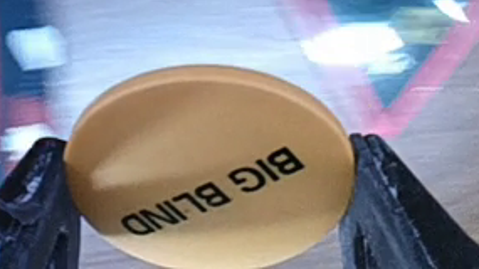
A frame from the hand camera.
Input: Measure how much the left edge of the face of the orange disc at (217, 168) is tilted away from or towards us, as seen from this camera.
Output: away from us by 3 deg
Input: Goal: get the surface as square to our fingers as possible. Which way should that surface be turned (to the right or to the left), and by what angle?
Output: turn it to the right by 3 deg
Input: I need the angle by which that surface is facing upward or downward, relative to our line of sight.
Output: downward by 38 deg
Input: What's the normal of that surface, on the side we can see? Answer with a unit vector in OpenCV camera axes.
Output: x=0.00, y=0.57, z=-0.82
